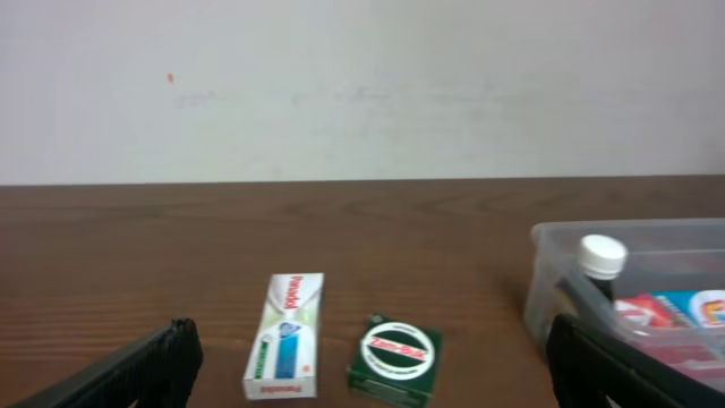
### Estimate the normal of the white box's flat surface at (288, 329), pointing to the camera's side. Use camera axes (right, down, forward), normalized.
(-0.05, -0.88, -0.47)

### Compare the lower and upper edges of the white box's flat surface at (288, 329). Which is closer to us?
the lower edge

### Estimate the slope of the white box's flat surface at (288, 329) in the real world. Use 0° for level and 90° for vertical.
5°

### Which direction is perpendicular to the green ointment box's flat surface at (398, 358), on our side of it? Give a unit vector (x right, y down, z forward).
(0.03, -0.87, -0.49)

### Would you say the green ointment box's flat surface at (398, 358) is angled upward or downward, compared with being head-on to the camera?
upward

